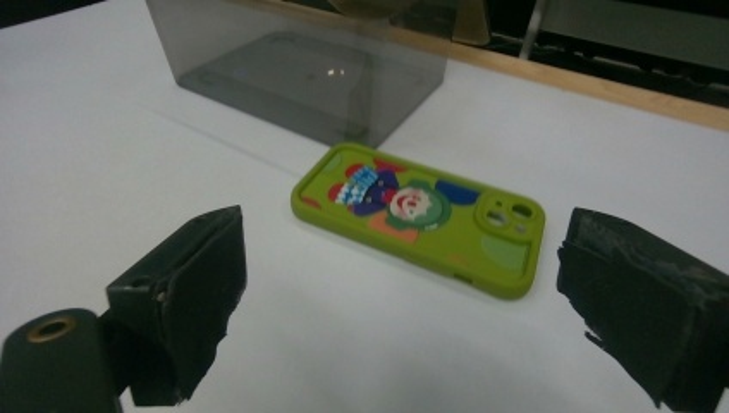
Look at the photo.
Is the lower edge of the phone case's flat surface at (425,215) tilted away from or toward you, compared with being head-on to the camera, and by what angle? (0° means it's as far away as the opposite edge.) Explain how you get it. Normal (right, down, forward): x=0.01, y=-0.69, z=-0.72
Result: 43 degrees toward
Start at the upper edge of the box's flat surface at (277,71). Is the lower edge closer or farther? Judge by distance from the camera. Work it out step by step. Normal (right, down, forward): x=-0.52, y=0.60, z=-0.61
Result: Farther
